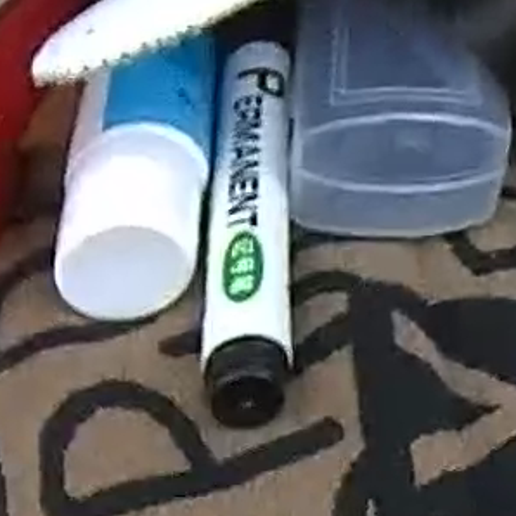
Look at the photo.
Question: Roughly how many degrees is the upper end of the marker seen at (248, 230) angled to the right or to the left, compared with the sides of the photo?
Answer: 1° to the right

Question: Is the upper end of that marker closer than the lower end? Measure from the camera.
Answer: nope

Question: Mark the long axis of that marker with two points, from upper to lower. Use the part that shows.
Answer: (259, 37) and (250, 424)

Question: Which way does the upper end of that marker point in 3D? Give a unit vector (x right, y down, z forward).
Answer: x=-0.03, y=-0.69, z=0.73

